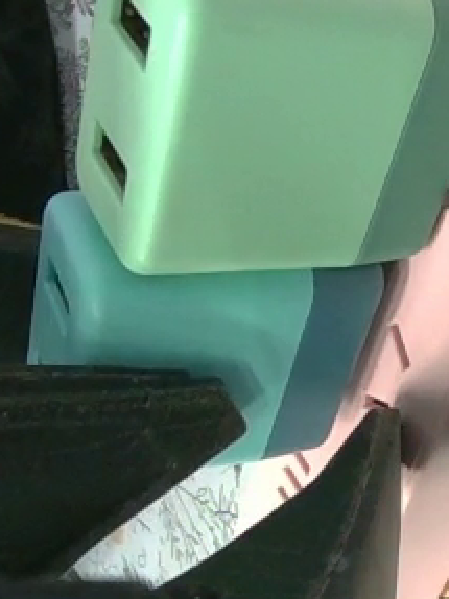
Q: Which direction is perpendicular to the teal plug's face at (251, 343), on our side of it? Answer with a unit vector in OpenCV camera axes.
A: x=0.29, y=0.53, z=-0.80
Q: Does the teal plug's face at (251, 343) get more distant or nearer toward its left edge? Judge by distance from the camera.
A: Nearer
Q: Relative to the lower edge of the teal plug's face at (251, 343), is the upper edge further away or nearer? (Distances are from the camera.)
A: Nearer
